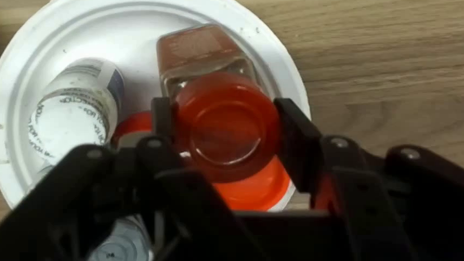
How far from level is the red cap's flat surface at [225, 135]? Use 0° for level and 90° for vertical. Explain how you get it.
Normal (right, down, forward): [0.18, 0.35, -0.92]
Up: [0.17, 0.38, -0.91]
Result: 1°

